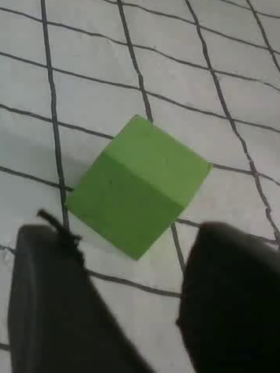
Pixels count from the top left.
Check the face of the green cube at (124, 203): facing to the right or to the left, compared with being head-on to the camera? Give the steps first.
Normal (right, down, forward): [-0.29, 0.45, -0.84]
Result: To the left

